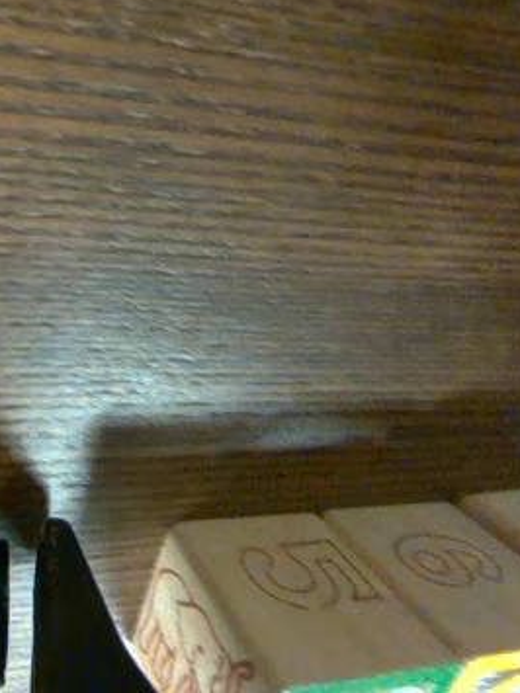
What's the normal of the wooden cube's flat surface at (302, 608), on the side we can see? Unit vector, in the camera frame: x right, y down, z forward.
x=0.24, y=-0.89, z=-0.40

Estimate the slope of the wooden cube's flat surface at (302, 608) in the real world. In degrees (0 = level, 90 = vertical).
88°.

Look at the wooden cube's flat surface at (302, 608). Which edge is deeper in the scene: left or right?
Right.

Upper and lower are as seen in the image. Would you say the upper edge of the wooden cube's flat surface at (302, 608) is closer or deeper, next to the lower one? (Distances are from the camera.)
Deeper.

